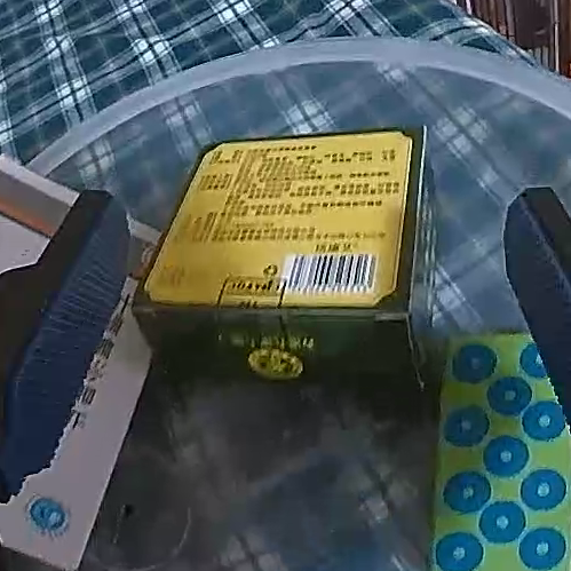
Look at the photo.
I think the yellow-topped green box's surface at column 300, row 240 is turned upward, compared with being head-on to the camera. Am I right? yes
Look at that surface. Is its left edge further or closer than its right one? further
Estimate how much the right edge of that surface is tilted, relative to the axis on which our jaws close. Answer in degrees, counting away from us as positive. -13
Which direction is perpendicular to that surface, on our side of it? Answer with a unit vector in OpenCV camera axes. (-0.25, -0.59, -0.77)
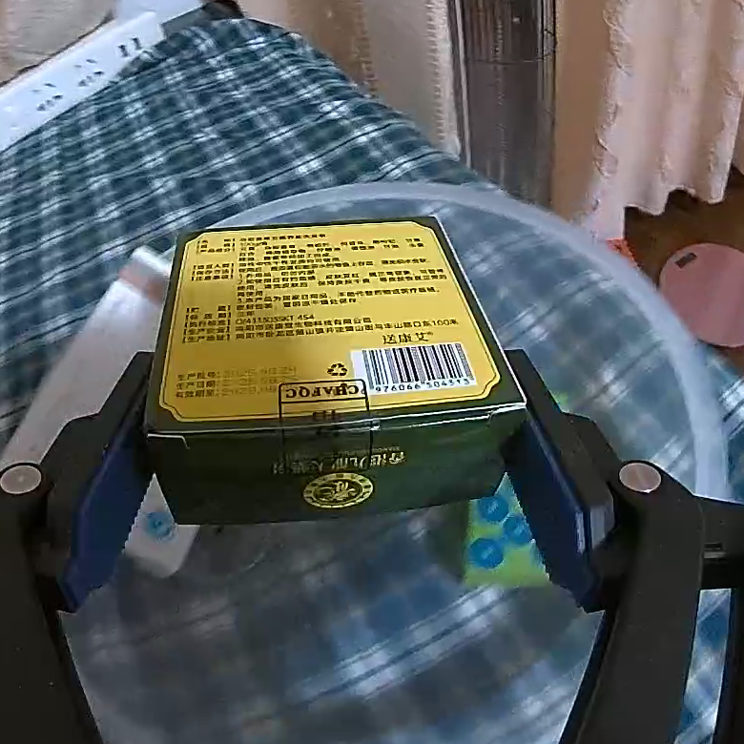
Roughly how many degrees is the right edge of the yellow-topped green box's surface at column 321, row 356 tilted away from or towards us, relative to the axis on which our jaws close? towards us by 1 degree
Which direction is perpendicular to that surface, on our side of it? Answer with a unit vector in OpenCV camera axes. (0.04, -0.63, -0.77)
